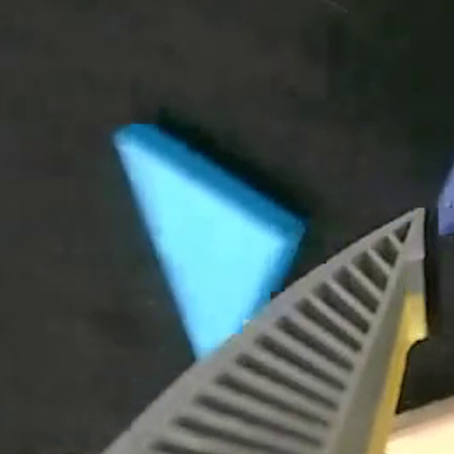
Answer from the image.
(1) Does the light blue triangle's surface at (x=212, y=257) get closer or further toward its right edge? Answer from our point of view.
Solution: Closer.
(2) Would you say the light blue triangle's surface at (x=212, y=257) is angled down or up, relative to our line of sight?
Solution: Down.
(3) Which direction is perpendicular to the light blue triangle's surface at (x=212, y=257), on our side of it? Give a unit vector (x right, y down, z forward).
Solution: (-0.41, 0.36, -0.84)
